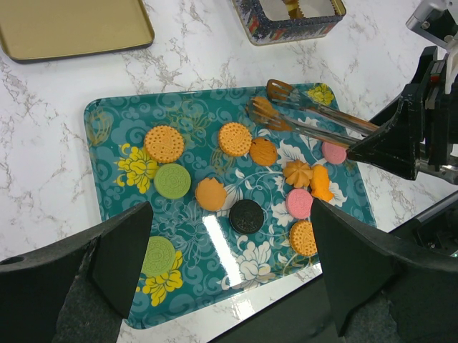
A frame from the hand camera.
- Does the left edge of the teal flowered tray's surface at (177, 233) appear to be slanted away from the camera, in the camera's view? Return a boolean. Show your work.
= Normal (right, down, forward): (0.33, -0.23, -0.91)
Result: False
